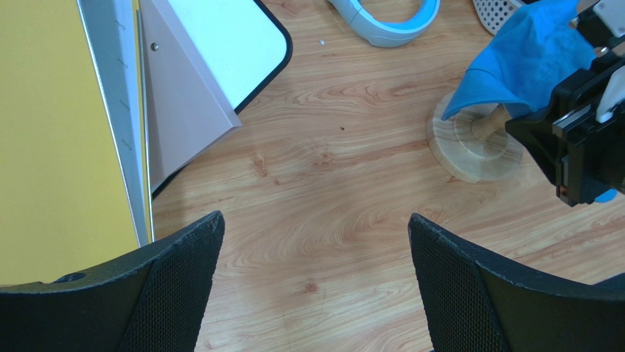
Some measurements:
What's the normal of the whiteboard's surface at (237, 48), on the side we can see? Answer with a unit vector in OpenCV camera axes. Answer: x=-0.18, y=0.15, z=-0.97
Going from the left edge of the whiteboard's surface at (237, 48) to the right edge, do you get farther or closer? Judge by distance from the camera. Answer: closer
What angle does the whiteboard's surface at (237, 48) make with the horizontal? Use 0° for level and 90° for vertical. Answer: 33 deg
